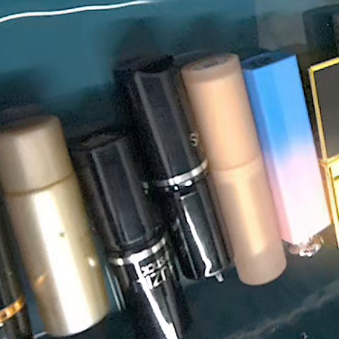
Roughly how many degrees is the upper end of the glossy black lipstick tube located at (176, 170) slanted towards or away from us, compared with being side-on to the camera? towards by 22 degrees
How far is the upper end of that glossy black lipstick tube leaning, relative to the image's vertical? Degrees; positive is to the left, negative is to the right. 18
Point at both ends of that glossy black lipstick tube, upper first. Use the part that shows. (139, 58) and (212, 281)
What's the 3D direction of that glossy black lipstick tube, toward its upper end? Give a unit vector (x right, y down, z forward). (-0.31, -0.88, -0.35)
